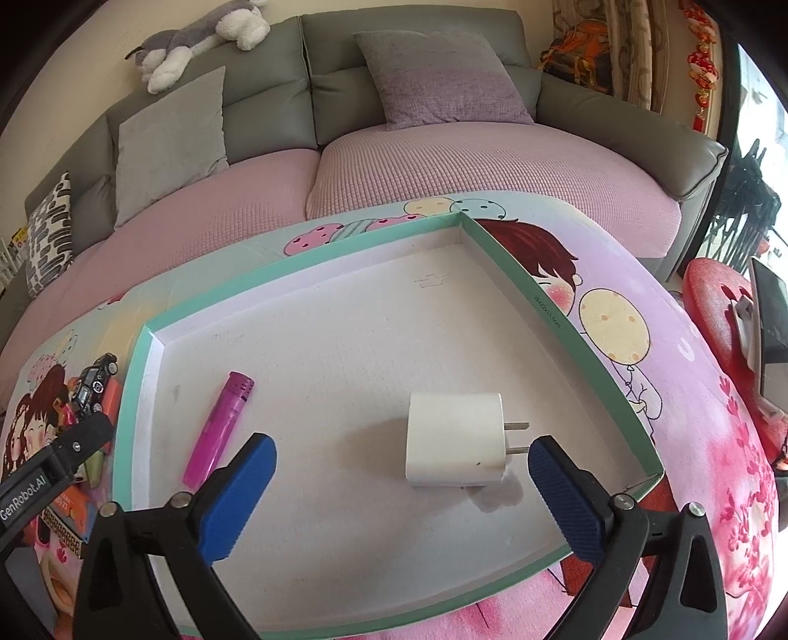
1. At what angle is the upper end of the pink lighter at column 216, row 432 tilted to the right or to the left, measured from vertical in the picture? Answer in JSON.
{"direction": "right", "degrees": 26}
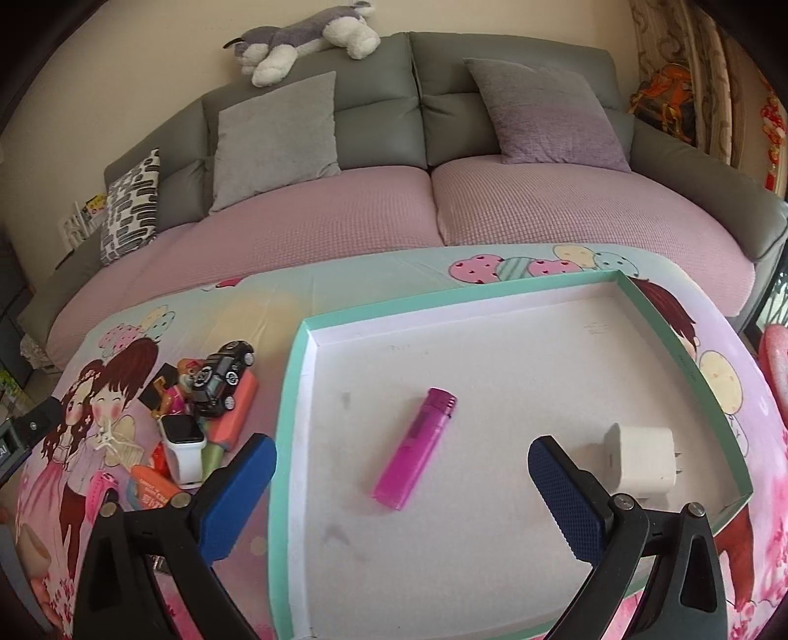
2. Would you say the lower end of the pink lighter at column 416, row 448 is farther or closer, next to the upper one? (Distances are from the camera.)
Closer.
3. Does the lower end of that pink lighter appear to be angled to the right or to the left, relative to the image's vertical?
Left.
